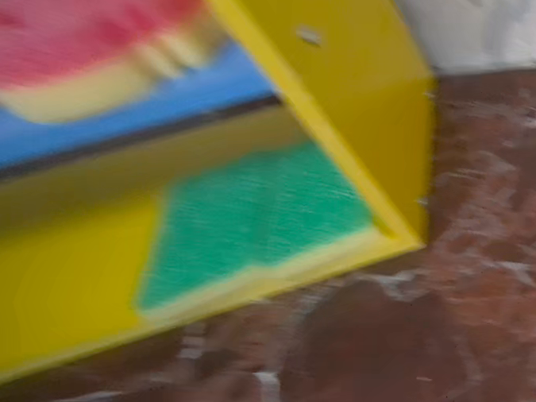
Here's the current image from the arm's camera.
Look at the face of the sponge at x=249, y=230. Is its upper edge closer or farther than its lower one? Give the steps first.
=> Normal (right, down, forward): [-0.58, -0.61, -0.54]
Result: Farther
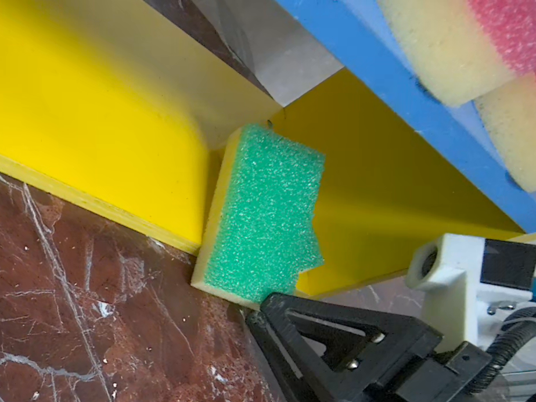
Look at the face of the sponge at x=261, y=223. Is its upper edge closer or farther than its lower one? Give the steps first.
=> Normal (right, down, forward): [0.76, -0.23, -0.61]
Result: Farther
